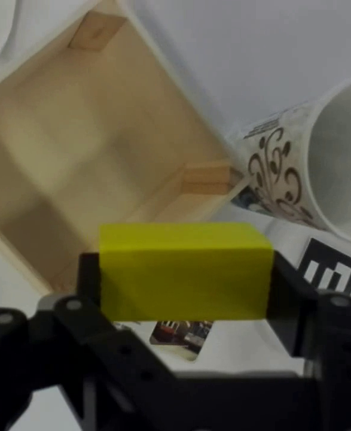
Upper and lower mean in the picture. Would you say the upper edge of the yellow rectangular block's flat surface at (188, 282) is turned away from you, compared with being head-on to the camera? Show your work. Normal (right, down, forward): [0.21, 0.28, -0.94]
Result: no
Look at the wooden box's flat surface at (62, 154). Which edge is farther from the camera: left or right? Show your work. Normal (right, down, forward): [0.41, 0.07, -0.91]
Result: right
